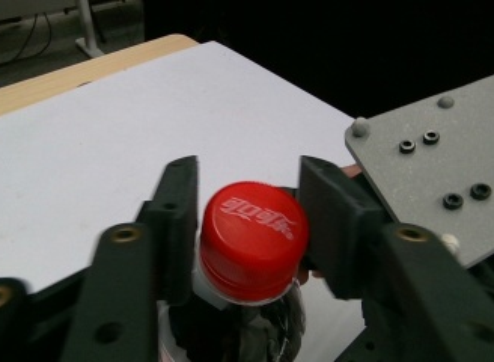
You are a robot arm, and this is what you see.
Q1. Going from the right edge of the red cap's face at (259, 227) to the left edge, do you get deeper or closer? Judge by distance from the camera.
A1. closer

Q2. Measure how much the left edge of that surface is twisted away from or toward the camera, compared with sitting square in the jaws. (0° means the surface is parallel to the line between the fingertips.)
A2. toward by 5°

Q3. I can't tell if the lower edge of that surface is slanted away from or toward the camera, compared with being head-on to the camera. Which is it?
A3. toward

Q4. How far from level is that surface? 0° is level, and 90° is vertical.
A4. 2°

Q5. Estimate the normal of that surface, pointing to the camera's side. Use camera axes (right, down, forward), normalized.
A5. x=0.14, y=-0.67, z=-0.73

